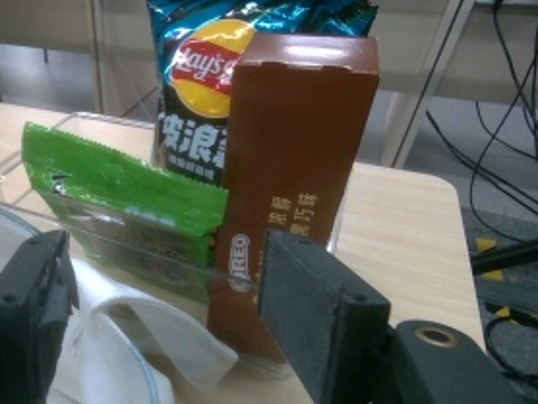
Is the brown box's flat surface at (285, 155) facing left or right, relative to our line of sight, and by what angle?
3° left.
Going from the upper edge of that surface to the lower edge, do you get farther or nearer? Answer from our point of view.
Farther.
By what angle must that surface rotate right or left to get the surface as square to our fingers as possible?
Turn it 21° right.
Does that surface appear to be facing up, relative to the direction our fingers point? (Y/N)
N
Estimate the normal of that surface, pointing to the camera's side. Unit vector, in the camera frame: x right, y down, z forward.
(-0.08, 0.57, -0.82)
